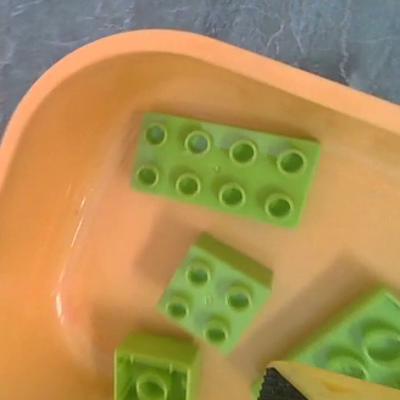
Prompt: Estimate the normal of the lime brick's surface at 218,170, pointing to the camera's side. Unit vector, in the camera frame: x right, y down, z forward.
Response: x=-0.12, y=0.19, z=-0.97

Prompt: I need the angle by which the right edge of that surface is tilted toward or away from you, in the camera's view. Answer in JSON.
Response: {"direction": "toward", "degrees": 5}

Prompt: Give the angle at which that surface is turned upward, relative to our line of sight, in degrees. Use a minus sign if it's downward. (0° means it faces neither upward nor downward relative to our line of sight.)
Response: -8

